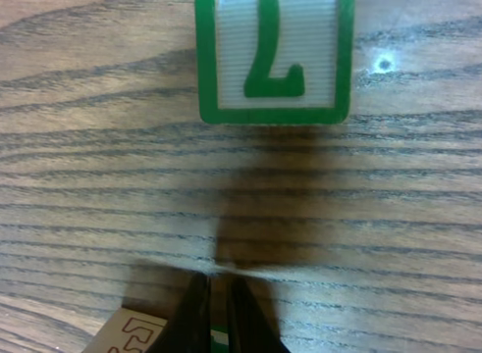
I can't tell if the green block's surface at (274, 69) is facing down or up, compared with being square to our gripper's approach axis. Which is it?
Up.
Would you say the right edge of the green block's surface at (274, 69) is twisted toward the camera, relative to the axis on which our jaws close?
Yes.
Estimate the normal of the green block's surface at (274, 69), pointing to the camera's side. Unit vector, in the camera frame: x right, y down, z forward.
(-0.16, 0.23, -0.96)
